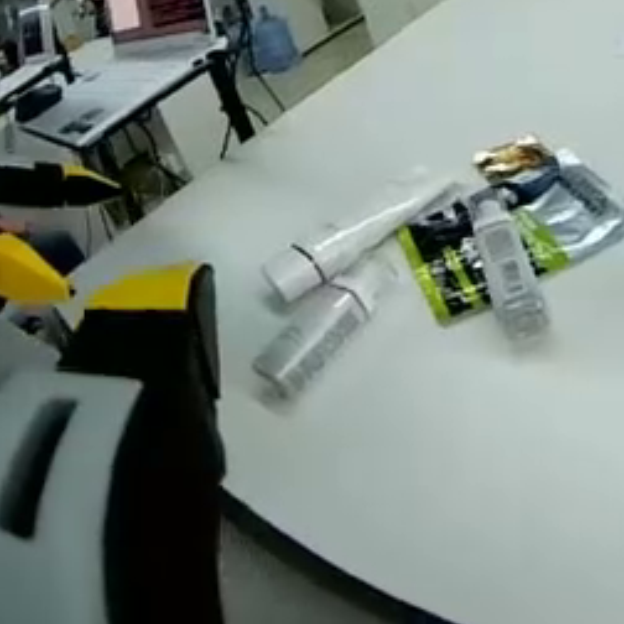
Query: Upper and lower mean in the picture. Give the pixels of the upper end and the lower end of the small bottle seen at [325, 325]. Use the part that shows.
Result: [381, 261] and [268, 386]
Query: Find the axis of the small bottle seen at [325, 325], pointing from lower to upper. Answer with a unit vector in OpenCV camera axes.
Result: x=0.64, y=-0.69, z=0.34
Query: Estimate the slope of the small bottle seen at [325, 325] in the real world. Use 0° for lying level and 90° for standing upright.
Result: 1 deg
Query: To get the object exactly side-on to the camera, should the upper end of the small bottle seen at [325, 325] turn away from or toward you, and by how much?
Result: Turn it toward me by 20 deg
